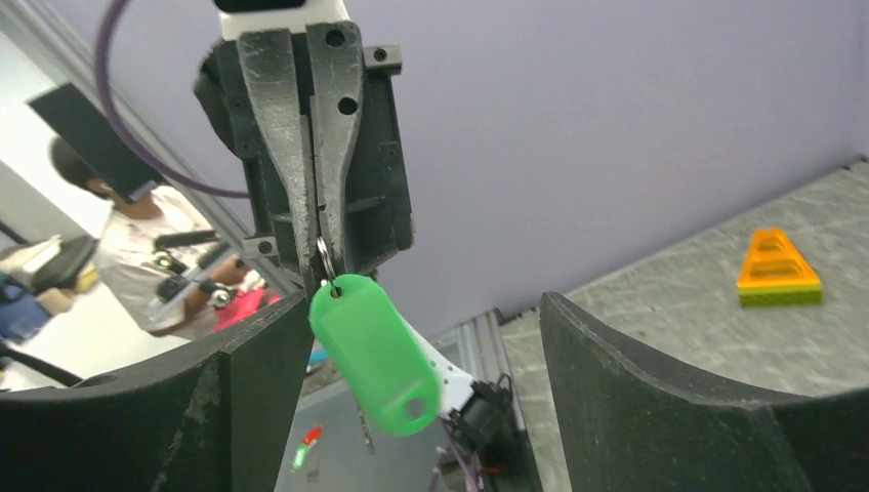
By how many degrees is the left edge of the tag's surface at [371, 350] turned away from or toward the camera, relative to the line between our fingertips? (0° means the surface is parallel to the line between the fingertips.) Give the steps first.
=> Normal (right, down, forward): x=0.26, y=-0.16, z=-0.95
Line between the fingertips: x=1.00, y=0.00, z=-0.02
Result: Toward the camera by 17 deg.
